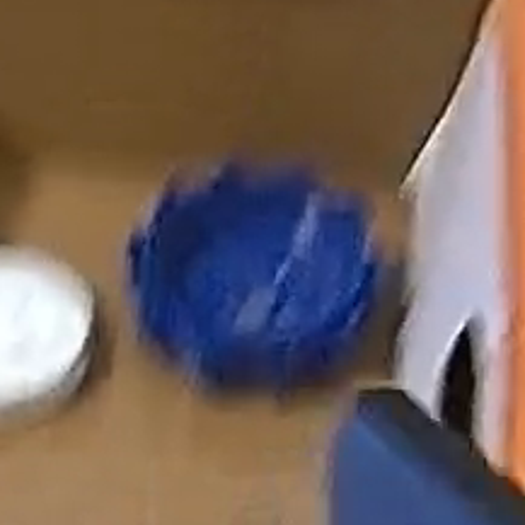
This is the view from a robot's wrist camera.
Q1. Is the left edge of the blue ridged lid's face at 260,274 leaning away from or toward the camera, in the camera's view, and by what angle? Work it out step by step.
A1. Normal (right, down, forward): [-0.04, -0.60, -0.80]
Result: Away by 3°

